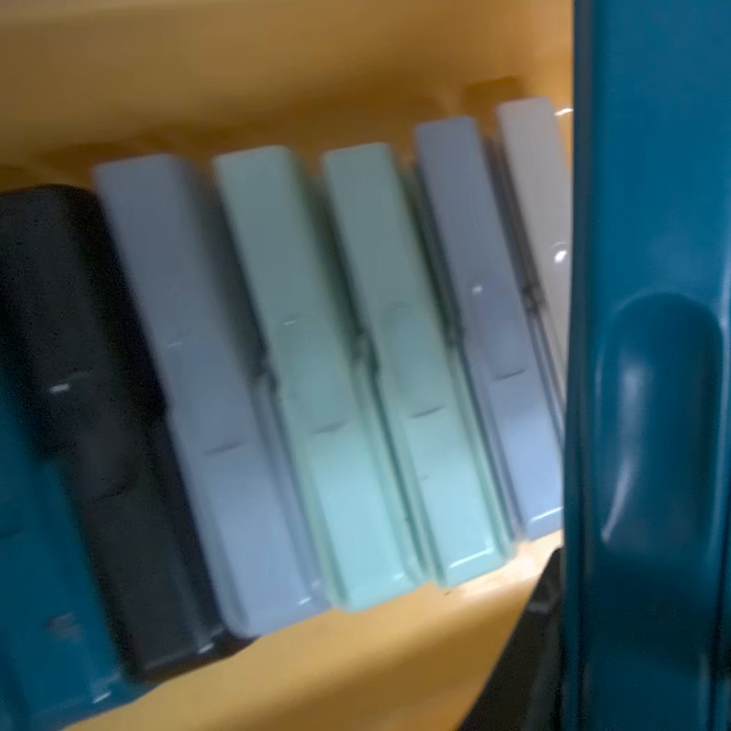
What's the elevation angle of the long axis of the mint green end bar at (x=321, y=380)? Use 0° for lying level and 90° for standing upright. 1°
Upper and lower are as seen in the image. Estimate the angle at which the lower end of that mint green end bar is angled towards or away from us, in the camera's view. away by 5°
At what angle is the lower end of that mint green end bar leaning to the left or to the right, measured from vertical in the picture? right by 15°
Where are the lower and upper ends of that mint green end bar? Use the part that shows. (x=381, y=606) and (x=259, y=147)
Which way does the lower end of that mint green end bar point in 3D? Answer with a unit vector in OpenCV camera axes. [0.25, 0.96, 0.08]
